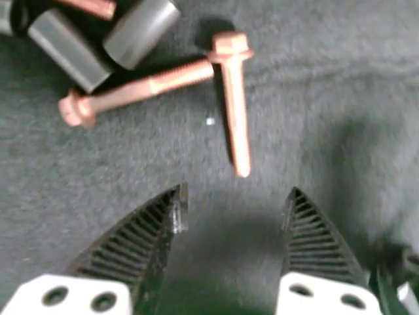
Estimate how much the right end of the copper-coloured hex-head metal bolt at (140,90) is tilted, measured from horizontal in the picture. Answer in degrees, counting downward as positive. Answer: -19
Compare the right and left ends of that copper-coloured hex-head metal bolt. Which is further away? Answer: Left.
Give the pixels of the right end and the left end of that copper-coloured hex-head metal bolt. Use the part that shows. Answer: (212,65) and (62,116)
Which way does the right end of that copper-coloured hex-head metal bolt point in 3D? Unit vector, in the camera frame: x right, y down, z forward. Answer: [0.95, -0.29, -0.12]
